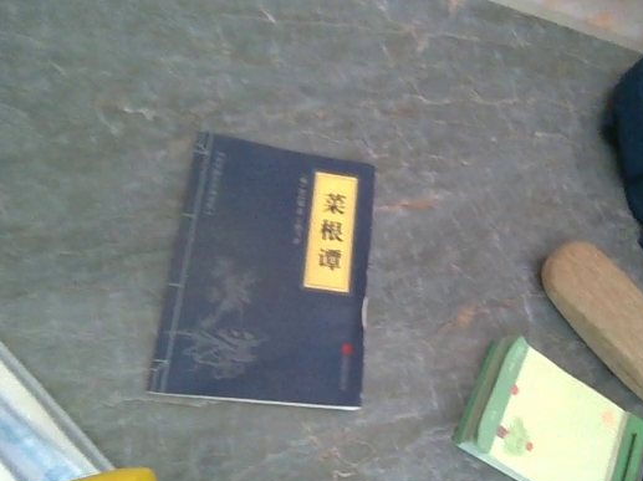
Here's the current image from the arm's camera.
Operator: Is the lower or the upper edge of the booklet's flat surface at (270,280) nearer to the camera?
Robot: lower
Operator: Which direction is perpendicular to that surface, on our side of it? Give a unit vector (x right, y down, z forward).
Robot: [0.13, -0.40, -0.91]
